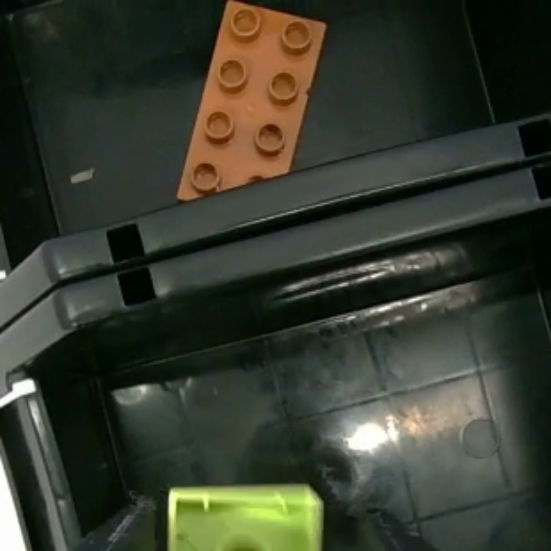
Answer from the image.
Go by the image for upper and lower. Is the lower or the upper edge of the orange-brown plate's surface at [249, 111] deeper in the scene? The upper edge
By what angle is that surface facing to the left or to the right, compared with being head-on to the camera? 0 deg
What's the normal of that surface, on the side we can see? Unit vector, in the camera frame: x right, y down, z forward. (0.03, -0.20, -0.98)
